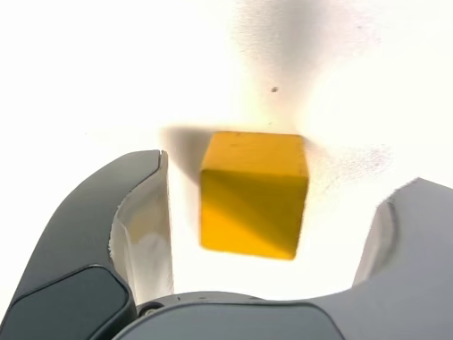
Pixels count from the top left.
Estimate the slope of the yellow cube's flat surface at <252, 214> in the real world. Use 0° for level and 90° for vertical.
4°
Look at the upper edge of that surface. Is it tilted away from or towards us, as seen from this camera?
towards us
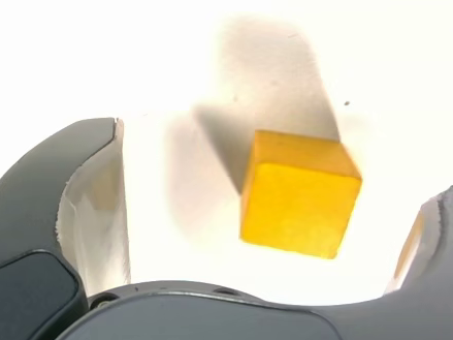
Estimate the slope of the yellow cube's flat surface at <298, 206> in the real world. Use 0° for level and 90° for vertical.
3°
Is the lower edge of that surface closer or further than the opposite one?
further
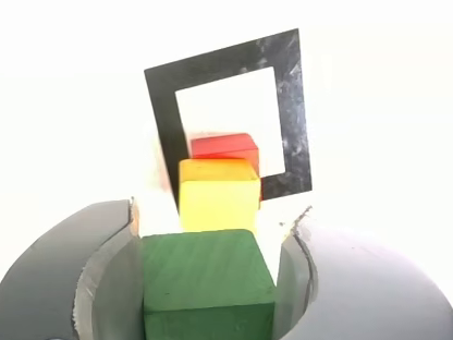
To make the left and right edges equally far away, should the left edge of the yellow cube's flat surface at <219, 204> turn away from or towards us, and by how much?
turn it 4° away from us
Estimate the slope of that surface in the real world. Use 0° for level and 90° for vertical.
2°
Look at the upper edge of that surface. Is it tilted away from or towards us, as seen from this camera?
towards us
